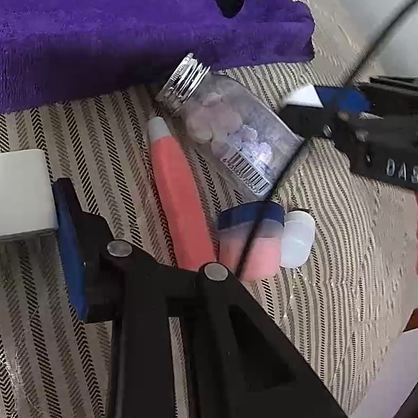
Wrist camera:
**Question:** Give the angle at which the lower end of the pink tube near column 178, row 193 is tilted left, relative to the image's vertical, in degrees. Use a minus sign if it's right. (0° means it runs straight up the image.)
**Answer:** -16

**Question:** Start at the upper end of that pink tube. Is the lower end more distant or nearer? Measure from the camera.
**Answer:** Nearer.

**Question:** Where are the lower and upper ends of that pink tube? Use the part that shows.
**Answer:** column 197, row 270 and column 154, row 118

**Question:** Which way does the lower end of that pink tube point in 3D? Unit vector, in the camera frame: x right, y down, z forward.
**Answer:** (0.31, 0.95, -0.08)

